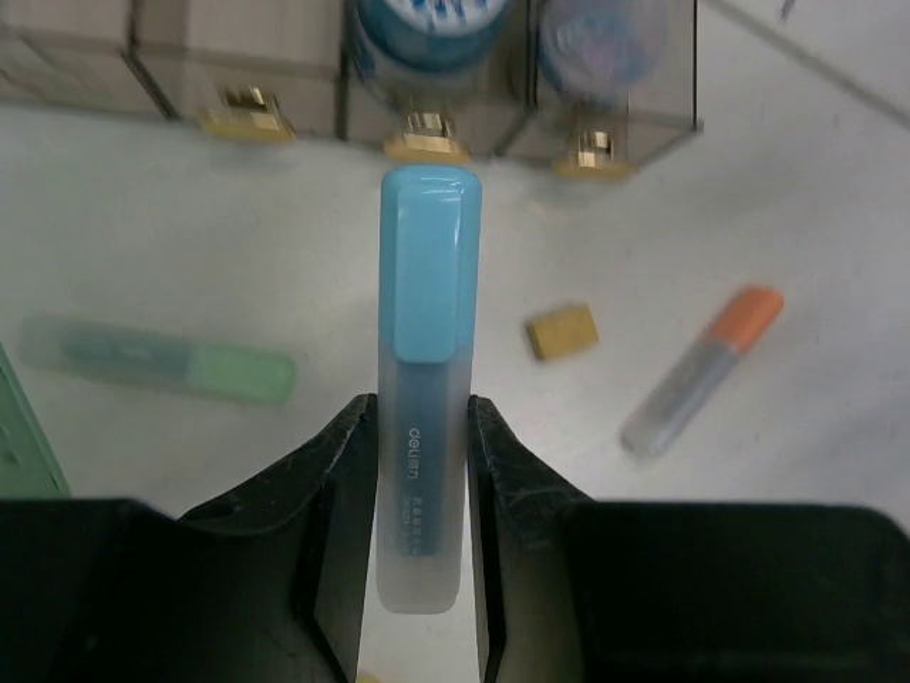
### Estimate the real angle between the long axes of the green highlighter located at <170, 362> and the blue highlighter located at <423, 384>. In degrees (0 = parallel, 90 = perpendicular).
81°

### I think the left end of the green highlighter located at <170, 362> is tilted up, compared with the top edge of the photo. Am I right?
Yes

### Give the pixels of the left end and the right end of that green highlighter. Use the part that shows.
<20, 335> and <295, 384>

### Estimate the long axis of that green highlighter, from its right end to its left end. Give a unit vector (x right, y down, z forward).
(-0.98, -0.18, -0.09)

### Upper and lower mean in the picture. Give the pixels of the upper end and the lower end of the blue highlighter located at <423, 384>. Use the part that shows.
<428, 166> and <418, 614>

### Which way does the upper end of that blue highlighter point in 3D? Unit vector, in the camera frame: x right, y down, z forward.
(0.04, -0.98, -0.21)

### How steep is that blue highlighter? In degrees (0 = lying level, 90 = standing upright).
14°

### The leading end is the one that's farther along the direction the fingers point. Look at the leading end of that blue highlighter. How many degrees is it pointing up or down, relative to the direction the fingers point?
Up by 52°

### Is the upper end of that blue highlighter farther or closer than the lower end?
Closer

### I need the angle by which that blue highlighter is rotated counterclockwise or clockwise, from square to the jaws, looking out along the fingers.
Clockwise by 2°

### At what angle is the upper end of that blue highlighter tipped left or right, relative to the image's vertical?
Right by 1°

